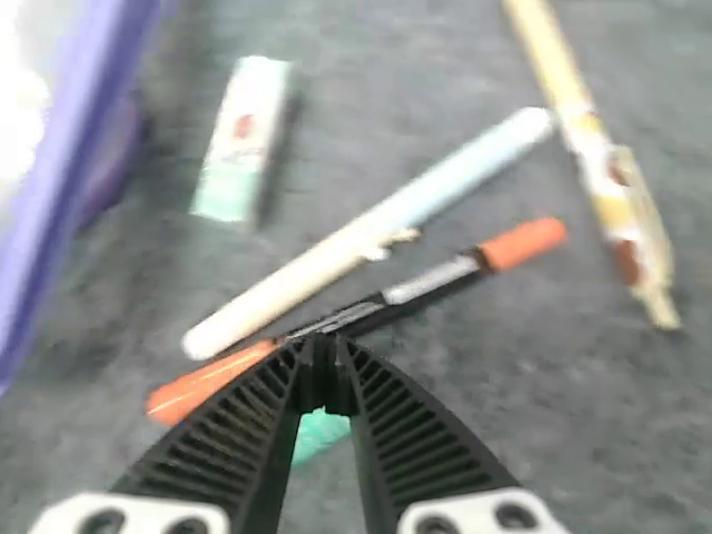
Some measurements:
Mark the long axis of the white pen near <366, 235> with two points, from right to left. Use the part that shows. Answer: <551, 112> and <186, 355>
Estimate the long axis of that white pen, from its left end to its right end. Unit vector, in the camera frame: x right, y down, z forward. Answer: (0.83, -0.56, 0.05)
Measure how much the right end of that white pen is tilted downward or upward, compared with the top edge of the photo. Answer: 34 deg up
